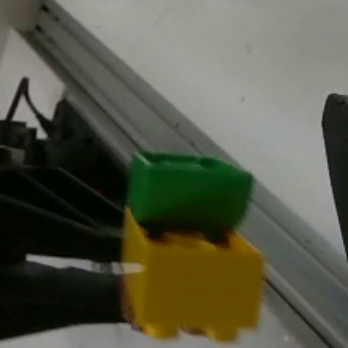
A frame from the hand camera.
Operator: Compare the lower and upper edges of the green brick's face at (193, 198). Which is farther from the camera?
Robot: the lower edge
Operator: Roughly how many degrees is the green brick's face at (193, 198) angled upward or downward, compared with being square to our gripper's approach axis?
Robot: upward by 41°
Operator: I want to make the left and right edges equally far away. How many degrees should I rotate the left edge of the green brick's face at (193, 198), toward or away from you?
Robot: turn it away from me by 8°
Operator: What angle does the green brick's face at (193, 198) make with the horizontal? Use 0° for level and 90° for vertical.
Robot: 61°
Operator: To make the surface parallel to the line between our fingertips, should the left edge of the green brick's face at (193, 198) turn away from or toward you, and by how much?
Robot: turn it away from me by 7°
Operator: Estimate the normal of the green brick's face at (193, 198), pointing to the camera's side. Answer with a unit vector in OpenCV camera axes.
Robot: [0.09, 0.38, -0.92]
